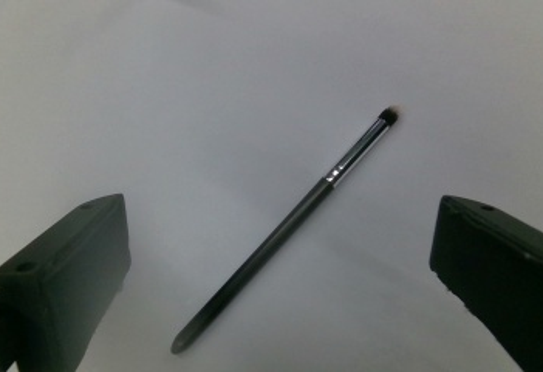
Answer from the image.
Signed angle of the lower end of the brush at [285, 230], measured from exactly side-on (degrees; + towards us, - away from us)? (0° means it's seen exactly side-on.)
6
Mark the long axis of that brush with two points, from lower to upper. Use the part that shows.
[172, 352] and [395, 109]
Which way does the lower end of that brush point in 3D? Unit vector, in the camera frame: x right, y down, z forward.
x=-0.68, y=0.72, z=-0.15
